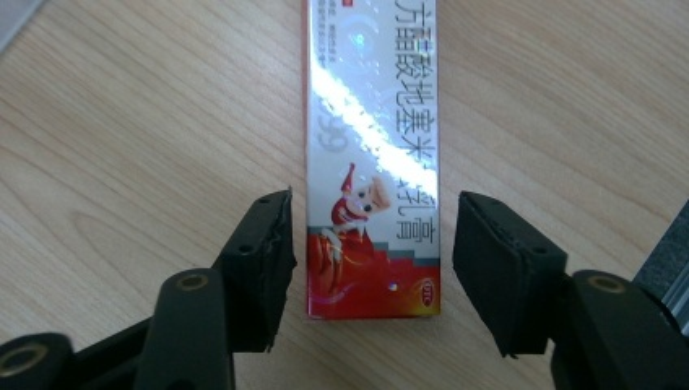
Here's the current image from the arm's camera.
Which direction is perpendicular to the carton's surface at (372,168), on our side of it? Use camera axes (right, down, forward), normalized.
[0.00, -0.01, -1.00]
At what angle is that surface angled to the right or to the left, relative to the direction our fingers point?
0°
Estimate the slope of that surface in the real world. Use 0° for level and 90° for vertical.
1°
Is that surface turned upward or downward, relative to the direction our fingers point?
upward
